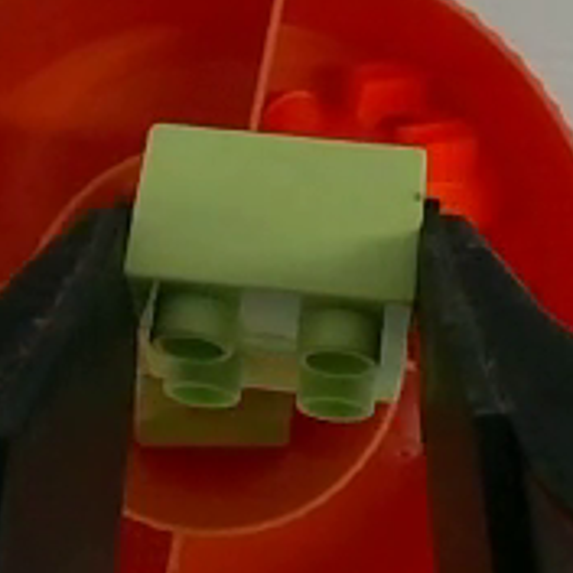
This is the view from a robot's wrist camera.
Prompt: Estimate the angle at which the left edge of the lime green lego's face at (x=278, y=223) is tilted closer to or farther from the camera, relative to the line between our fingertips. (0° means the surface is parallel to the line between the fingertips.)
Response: Closer to the camera by 3°.

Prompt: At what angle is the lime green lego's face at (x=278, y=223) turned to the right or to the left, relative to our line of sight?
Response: 0°.

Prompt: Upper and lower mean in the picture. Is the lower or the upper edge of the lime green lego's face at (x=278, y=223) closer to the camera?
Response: The lower edge.

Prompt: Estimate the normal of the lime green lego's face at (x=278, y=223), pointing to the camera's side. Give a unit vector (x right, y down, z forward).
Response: [0.01, -0.31, -0.95]

